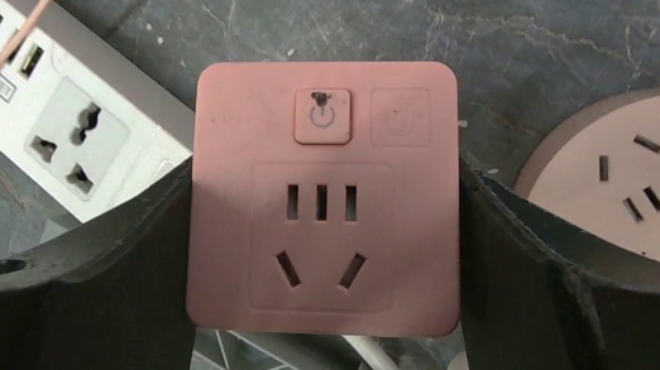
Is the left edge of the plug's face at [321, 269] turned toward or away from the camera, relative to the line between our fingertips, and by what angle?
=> away from the camera by 5°
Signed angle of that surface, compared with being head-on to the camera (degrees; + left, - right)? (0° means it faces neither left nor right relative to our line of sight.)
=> 6
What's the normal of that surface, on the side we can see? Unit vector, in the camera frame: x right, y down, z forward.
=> (-0.09, 0.00, -1.00)
